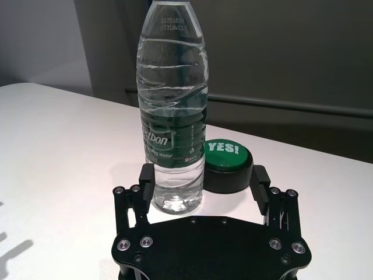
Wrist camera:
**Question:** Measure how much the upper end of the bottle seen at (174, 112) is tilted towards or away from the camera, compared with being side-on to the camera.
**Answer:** towards by 35°

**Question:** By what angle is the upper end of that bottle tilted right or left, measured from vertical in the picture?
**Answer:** left by 1°

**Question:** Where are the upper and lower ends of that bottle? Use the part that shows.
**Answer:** (172, 0) and (177, 214)

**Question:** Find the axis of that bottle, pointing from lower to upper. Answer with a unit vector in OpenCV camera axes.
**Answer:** [0.01, -0.82, -0.58]

